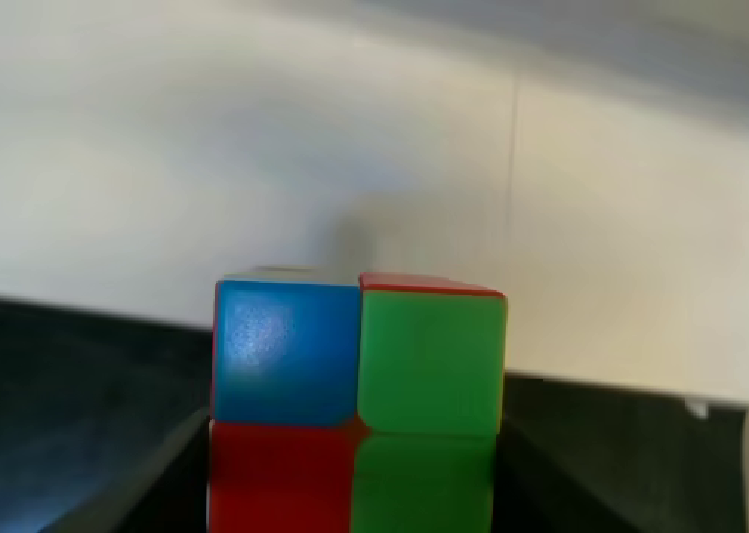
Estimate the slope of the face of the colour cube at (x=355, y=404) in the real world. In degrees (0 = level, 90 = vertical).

17°

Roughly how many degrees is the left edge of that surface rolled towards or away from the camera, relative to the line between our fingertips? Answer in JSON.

{"direction": "towards", "degrees": 1}

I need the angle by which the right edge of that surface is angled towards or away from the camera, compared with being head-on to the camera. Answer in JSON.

{"direction": "away", "degrees": 1}

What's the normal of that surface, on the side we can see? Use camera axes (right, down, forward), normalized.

x=0.06, y=0.01, z=-1.00

